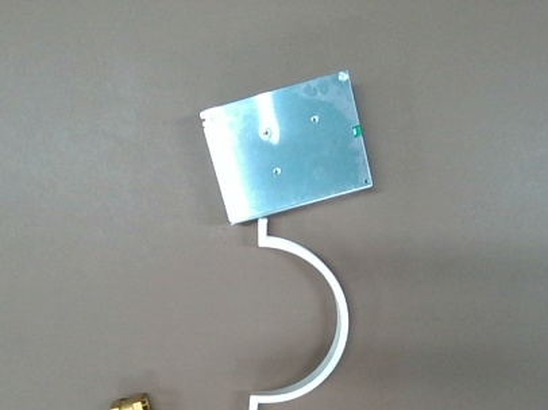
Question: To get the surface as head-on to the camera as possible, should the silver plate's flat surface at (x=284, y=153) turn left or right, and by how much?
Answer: turn it 2 degrees left

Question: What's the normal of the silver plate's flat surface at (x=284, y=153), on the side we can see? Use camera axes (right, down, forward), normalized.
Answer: (0.02, 0.00, -1.00)

